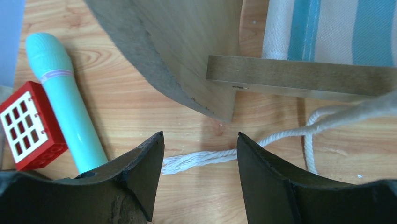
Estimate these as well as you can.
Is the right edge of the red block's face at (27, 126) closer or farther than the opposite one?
Closer

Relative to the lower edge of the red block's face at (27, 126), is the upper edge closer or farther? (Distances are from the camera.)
Farther

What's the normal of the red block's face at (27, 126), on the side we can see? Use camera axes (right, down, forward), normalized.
(-0.25, -0.13, -0.96)

